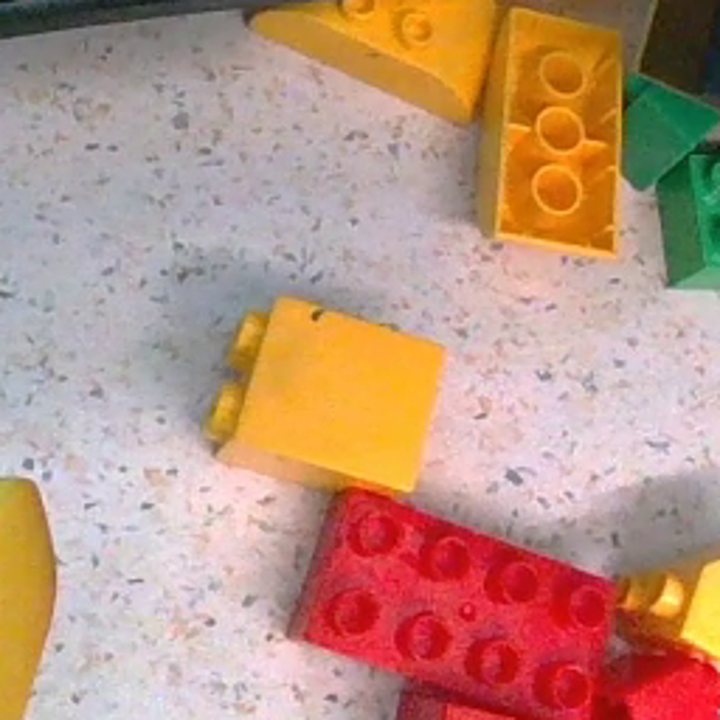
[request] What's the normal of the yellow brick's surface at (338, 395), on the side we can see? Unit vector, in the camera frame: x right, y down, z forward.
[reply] [0.22, -0.18, -0.96]
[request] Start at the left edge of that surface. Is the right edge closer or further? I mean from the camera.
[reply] Further.
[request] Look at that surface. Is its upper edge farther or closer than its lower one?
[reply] Farther.
